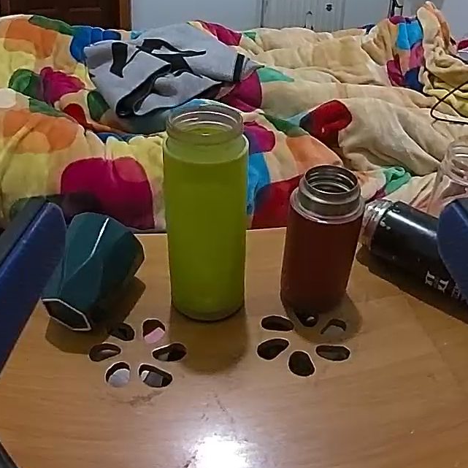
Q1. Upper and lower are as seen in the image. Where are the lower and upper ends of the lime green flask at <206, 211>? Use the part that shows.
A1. <207, 320> and <208, 102>

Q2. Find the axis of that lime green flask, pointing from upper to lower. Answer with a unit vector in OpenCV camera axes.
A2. (-0.03, 0.81, 0.58)

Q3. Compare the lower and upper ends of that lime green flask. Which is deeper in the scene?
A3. lower

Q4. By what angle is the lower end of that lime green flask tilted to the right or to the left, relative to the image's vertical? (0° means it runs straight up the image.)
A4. 0°

